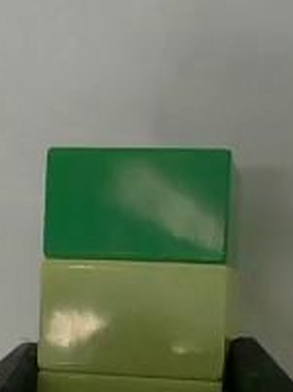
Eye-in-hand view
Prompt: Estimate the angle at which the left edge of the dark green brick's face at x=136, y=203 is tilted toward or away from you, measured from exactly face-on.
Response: away from me by 8 degrees

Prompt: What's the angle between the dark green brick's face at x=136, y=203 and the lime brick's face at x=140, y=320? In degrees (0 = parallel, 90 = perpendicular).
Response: 3 degrees

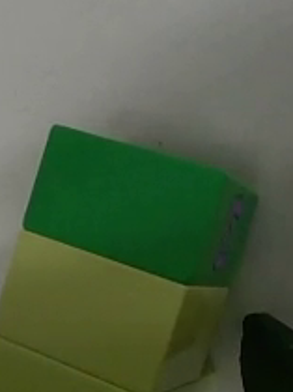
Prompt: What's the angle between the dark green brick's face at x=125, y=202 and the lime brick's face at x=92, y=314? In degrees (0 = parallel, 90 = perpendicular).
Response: 2 degrees

